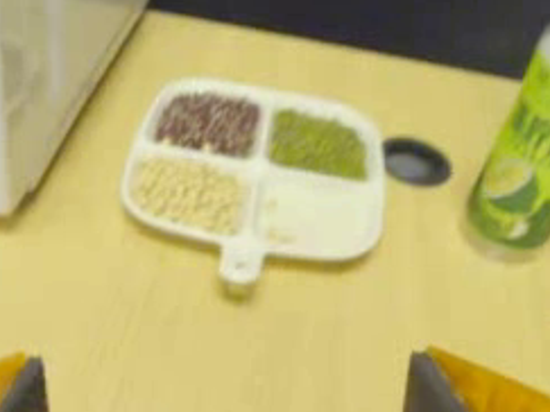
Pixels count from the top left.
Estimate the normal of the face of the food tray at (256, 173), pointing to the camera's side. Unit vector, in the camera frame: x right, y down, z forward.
[0.17, -0.70, -0.70]
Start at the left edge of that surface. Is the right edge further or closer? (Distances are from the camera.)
Further
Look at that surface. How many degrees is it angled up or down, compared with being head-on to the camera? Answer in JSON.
{"direction": "up", "degrees": 48}
